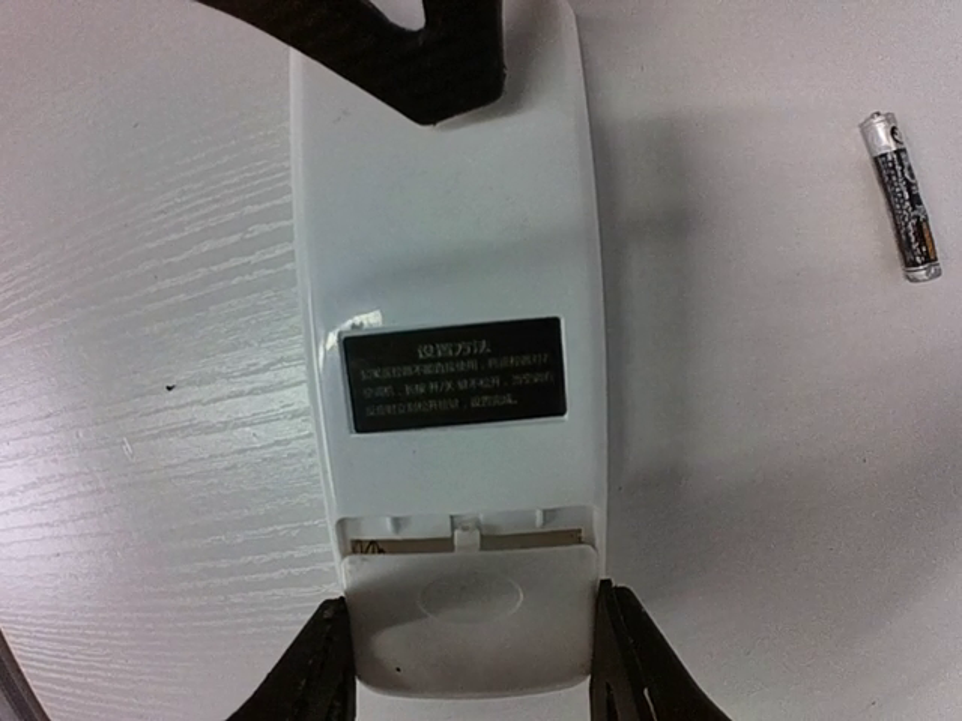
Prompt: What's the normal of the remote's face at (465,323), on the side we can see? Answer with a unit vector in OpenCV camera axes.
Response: [-0.01, 0.11, -0.99]

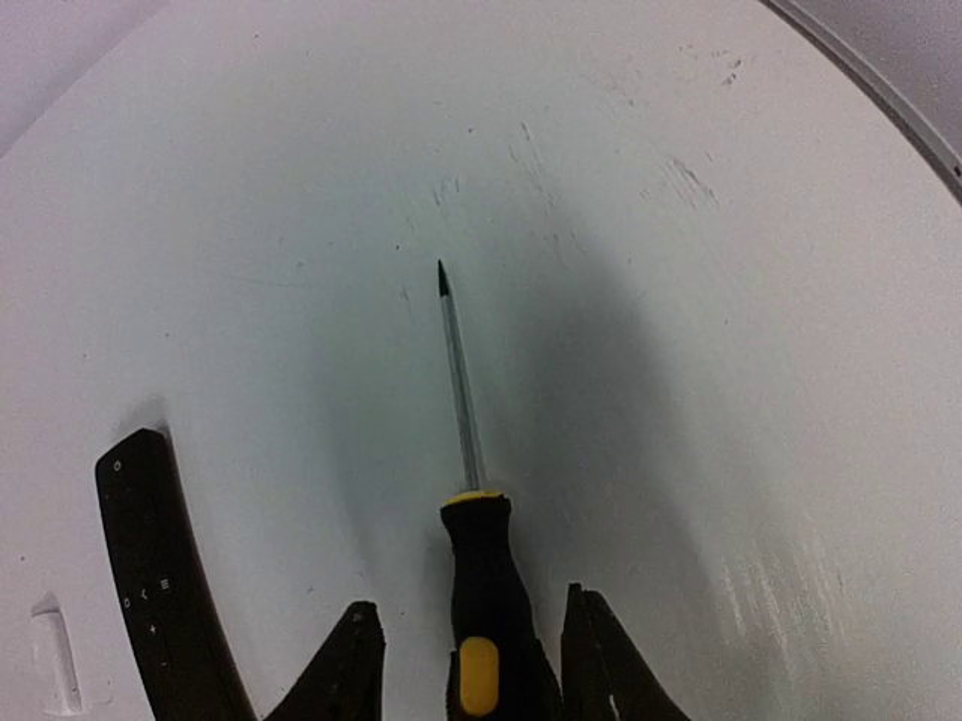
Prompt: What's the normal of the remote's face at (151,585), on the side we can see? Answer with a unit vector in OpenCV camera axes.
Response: [-0.26, -0.31, -0.92]

